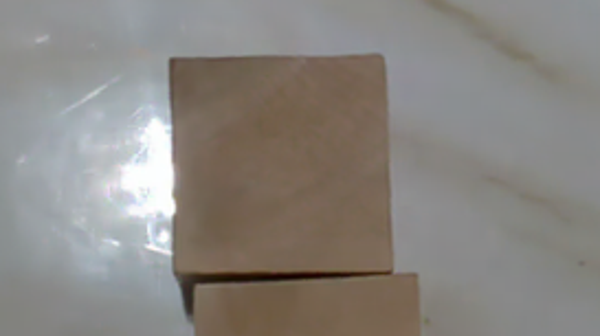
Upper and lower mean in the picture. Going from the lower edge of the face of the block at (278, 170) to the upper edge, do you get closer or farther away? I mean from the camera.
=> Farther away.
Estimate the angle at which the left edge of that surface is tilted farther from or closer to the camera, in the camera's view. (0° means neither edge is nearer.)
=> Closer by 4°.
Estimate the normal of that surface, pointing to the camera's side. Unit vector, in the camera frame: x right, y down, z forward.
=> (0.10, -0.20, -0.98)
